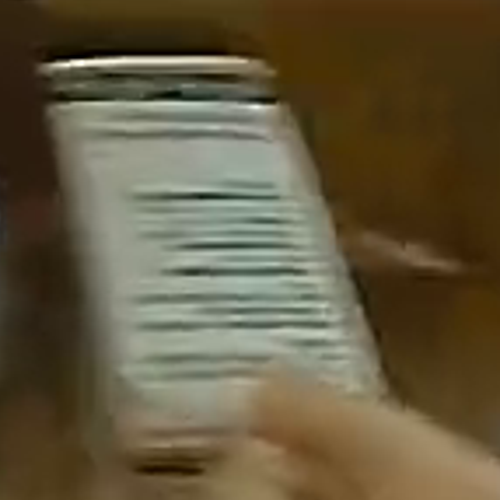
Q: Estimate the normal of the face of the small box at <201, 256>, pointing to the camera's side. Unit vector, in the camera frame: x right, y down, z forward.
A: (0.19, -0.74, -0.64)
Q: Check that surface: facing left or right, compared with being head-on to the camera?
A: Right.
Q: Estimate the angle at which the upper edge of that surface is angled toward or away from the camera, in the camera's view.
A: Away by 49°.
